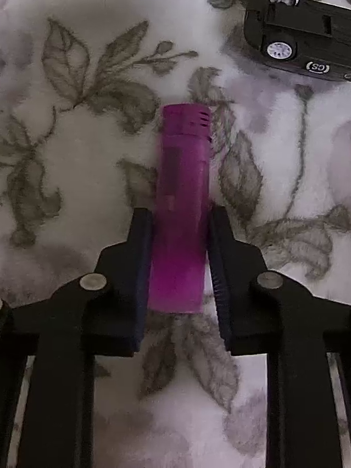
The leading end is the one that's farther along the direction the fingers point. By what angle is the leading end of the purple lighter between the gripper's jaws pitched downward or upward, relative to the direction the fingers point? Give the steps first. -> Ends: upper (187, 103); lower (173, 312)
Axis, lower to upper (right, down, forward): x=0.07, y=-0.99, z=0.09
Fingers: x=-0.01, y=-0.54, z=0.84
Result: upward by 52 deg
